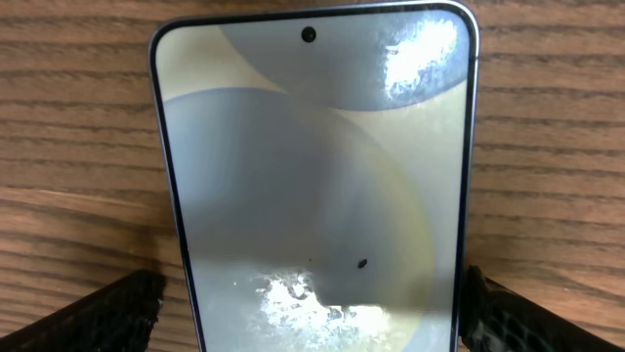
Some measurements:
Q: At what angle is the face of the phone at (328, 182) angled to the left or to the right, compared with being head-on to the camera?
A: 0 degrees.
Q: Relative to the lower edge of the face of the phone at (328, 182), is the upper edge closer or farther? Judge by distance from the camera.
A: Closer.
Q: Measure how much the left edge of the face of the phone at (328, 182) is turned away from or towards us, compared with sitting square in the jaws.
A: 2 degrees away from us.
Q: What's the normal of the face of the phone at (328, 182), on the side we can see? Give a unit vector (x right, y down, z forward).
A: [-0.04, 0.28, -0.96]
